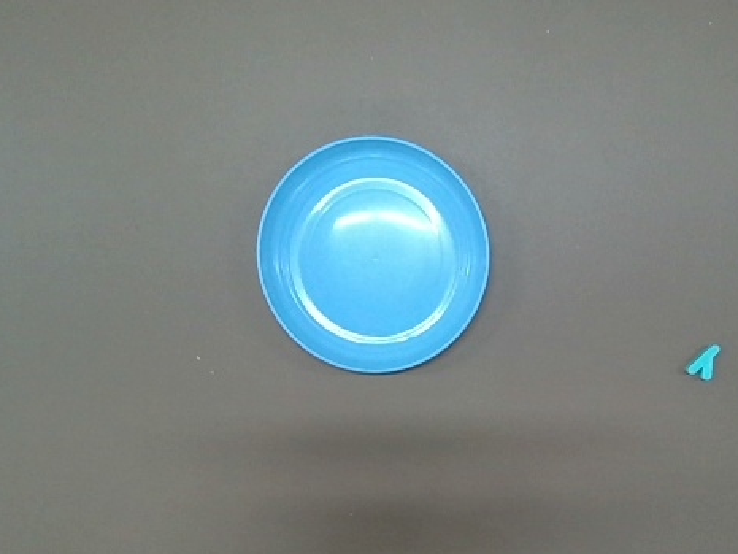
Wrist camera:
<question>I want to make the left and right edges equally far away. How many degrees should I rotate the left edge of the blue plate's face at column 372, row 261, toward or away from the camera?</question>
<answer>Turn it toward the camera by 5°.</answer>
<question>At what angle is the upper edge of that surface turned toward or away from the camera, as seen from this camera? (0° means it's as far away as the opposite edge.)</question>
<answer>Away by 3°.</answer>
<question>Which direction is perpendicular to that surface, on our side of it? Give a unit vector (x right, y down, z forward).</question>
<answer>[-0.09, -0.03, -1.00]</answer>
